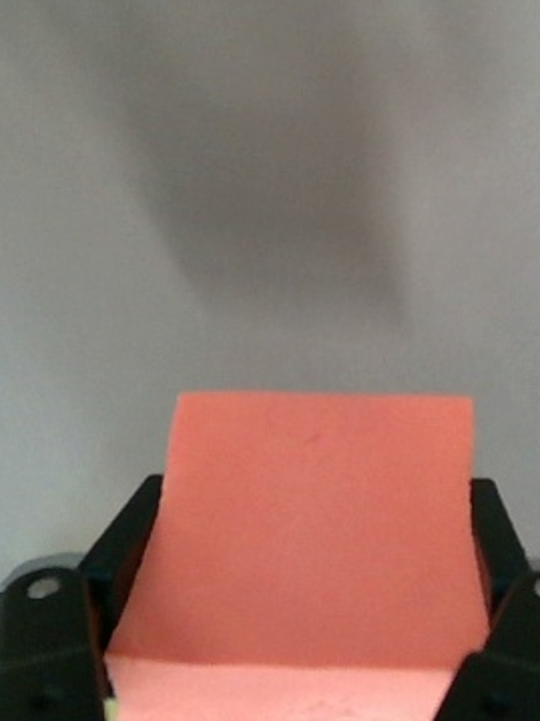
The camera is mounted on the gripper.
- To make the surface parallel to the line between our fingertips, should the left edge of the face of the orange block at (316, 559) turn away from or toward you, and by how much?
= Turn it 4 degrees away from me
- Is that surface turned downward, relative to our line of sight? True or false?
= False
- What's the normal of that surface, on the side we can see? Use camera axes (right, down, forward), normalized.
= (-0.02, -0.76, -0.65)
